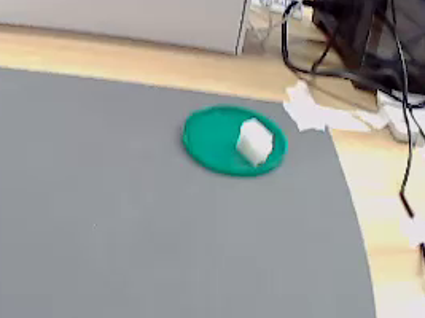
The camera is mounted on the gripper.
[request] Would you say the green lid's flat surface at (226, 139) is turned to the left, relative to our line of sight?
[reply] no
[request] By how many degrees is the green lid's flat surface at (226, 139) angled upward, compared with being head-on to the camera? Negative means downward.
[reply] 54
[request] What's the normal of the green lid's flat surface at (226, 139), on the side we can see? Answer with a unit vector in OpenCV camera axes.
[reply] (0.18, -0.76, -0.62)
